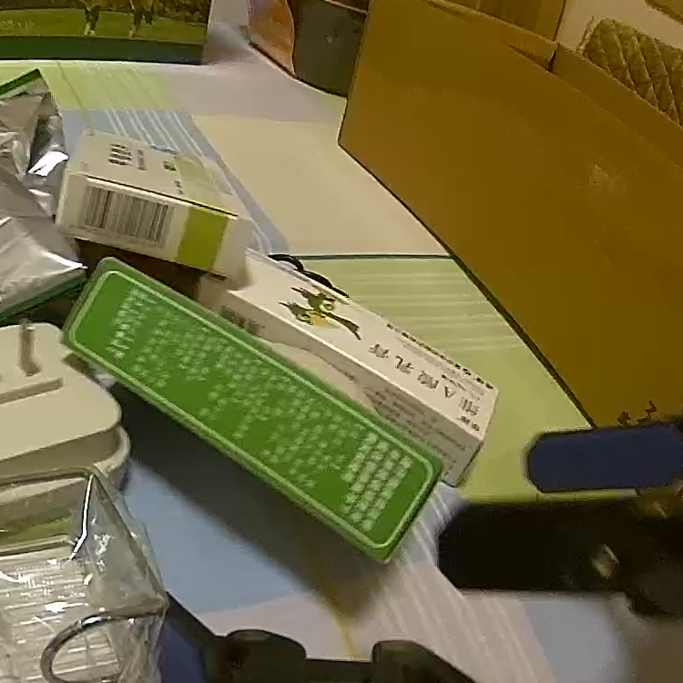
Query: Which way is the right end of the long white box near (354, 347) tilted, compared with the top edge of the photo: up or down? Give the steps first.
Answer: Ends: right (488, 439); left (213, 264)
Result: down
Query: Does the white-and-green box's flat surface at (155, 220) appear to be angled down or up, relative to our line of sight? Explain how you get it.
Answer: Normal (right, down, forward): (0.27, 0.41, -0.87)
Result: down
